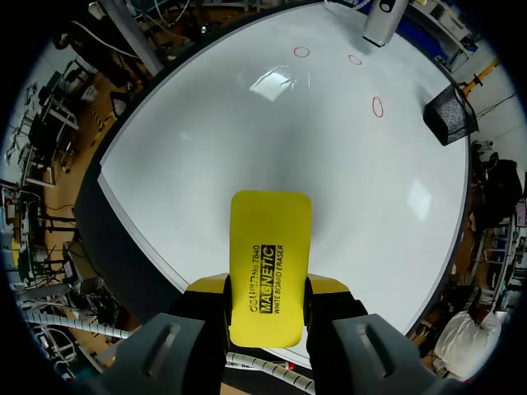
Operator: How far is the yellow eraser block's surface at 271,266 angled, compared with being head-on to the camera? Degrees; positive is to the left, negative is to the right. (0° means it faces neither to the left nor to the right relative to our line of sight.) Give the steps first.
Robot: Normal (right, down, forward): x=0.01, y=-0.19, z=-0.98
Result: -3
